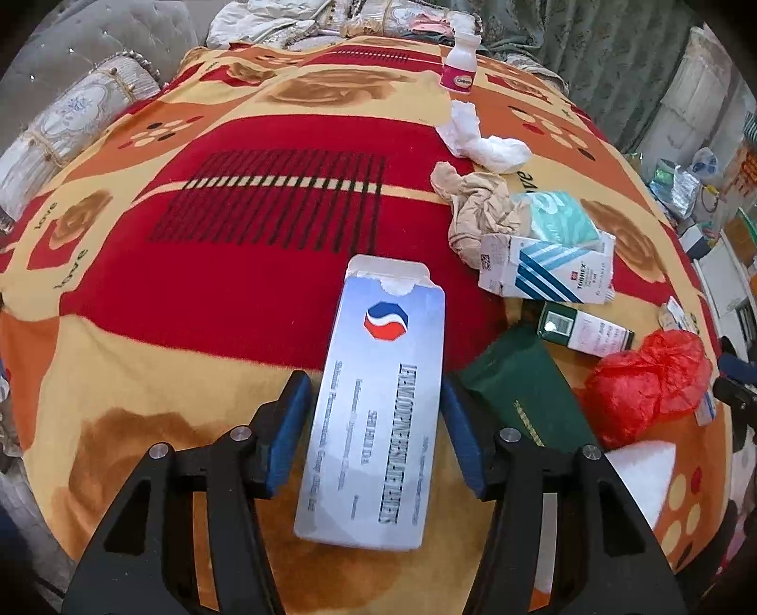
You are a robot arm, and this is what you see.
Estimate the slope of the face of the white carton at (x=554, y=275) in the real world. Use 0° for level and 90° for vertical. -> 44 deg.
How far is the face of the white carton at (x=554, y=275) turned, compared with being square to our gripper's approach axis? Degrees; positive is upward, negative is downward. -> 1
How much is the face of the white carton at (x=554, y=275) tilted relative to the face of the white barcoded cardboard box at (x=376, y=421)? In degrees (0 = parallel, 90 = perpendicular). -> 45 deg.
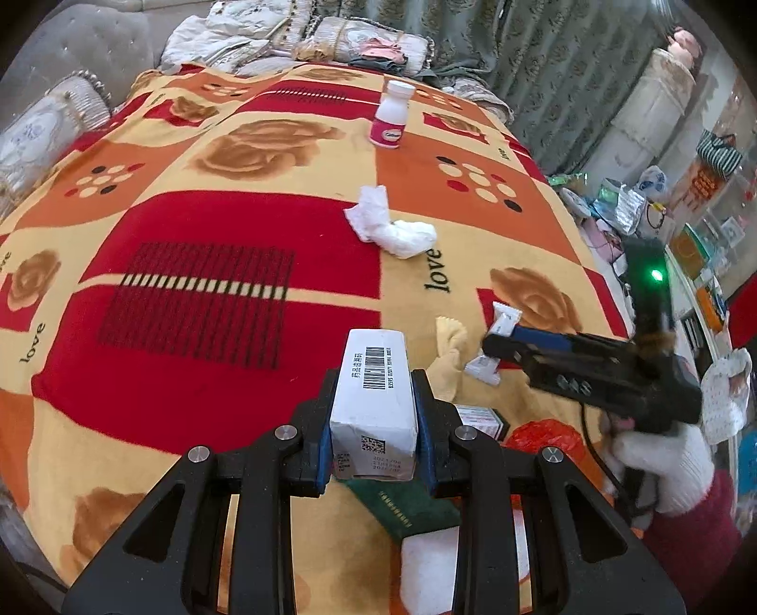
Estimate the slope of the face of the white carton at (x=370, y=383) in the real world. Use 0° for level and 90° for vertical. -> 34 deg.
